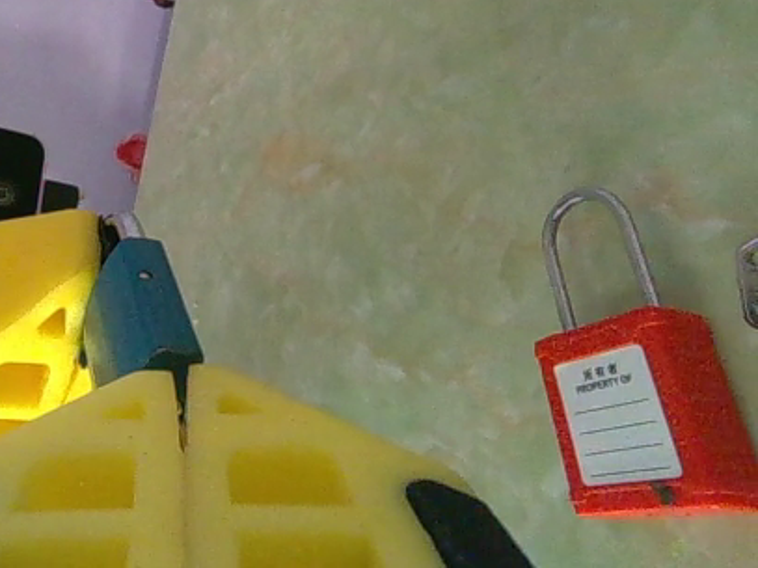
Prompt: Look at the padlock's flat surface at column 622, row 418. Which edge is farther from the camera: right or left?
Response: left

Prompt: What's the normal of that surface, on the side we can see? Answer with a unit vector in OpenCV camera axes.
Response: [-0.79, -0.12, -0.60]

